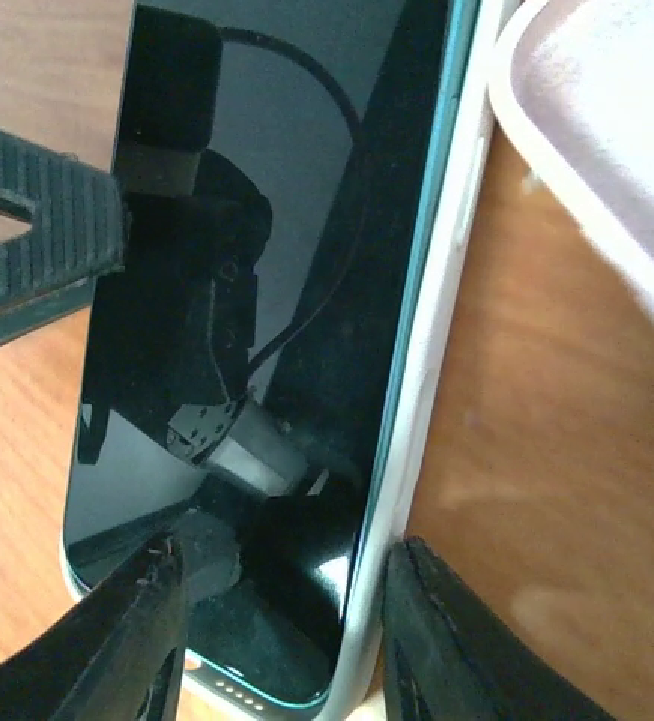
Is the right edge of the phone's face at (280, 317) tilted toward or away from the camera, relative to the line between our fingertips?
Toward
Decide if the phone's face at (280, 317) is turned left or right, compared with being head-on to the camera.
Left
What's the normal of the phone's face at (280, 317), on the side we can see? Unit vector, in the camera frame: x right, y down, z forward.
[-0.48, -0.02, -0.88]
